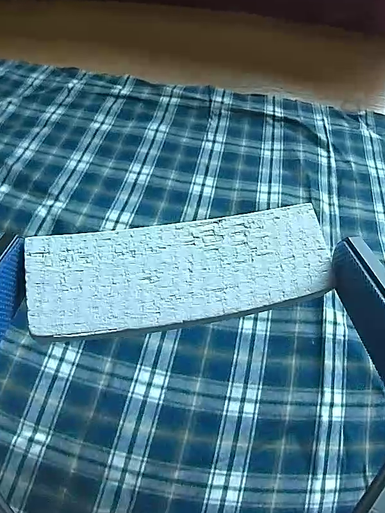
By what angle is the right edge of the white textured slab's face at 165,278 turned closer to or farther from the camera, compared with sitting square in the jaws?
1 degree farther
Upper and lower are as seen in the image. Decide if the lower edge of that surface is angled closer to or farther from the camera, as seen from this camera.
Closer
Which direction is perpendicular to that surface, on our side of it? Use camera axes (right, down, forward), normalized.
x=0.05, y=-0.38, z=-0.92
